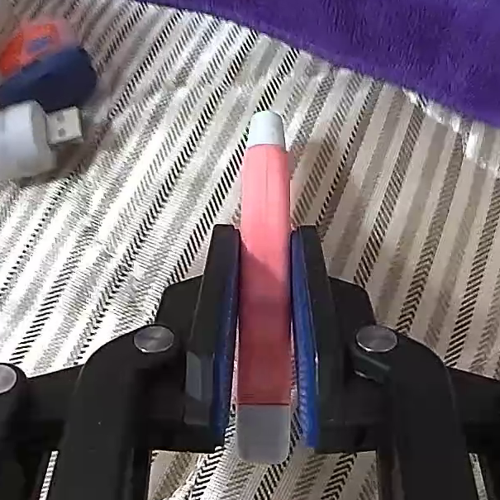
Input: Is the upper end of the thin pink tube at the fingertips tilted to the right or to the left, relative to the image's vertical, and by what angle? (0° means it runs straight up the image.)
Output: 0 degrees
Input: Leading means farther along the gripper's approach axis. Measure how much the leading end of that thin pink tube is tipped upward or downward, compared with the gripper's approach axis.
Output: up by 39 degrees
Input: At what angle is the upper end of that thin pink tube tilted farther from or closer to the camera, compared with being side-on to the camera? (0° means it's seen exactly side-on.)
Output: farther by 18 degrees
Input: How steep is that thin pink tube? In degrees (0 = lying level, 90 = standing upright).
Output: 4 degrees
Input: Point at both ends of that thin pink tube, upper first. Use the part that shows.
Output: (x=266, y=111) and (x=265, y=462)
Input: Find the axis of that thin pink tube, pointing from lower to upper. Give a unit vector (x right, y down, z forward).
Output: [0.02, -0.94, 0.34]
